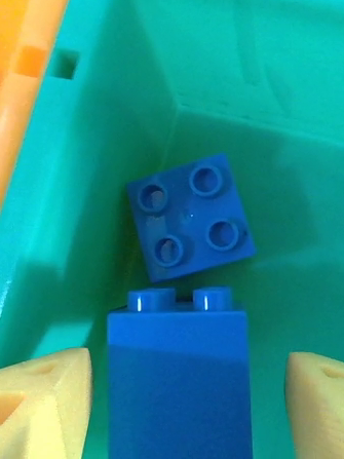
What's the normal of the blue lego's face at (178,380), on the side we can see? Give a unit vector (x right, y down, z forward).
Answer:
[-0.19, -0.09, -0.98]
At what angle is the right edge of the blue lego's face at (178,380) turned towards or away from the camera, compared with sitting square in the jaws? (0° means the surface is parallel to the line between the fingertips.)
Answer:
Towards by 8 degrees
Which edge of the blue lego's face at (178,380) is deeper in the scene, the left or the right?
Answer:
Left
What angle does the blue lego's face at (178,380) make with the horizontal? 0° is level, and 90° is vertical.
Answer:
0 degrees
